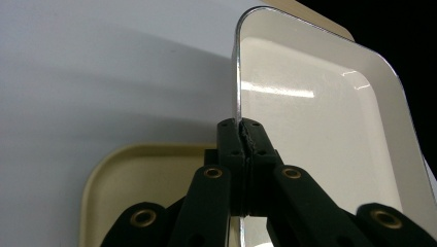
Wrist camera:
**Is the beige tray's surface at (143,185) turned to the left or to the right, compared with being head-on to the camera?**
To the right.

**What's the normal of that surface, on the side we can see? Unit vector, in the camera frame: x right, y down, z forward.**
[0.52, -0.35, -0.78]

